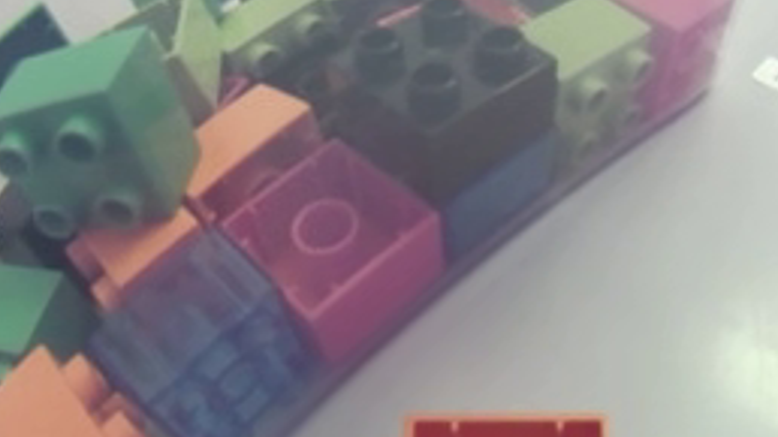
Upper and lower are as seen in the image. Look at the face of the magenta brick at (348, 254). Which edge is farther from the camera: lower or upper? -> lower
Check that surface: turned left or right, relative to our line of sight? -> right
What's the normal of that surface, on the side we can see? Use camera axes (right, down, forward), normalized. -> (0.65, 0.49, -0.58)
